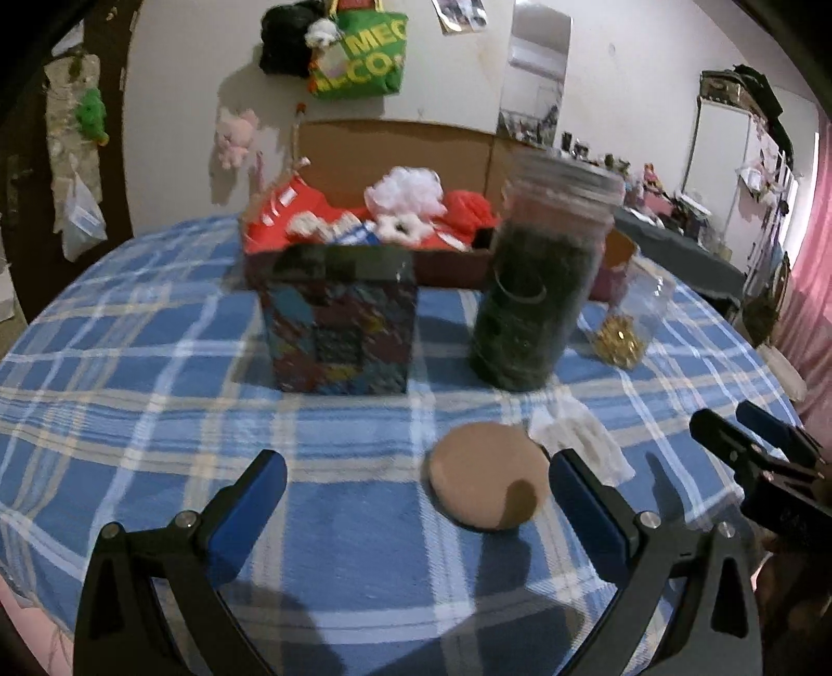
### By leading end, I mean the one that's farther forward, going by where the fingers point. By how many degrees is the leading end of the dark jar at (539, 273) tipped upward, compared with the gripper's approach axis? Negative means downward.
-66

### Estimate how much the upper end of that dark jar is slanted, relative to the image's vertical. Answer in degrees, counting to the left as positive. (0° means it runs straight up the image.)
-16

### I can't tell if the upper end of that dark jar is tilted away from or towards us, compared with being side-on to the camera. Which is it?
Towards

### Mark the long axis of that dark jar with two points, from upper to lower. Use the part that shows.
(567, 156) and (502, 389)

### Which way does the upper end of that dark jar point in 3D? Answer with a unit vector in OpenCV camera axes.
x=0.09, y=-0.81, z=-0.58

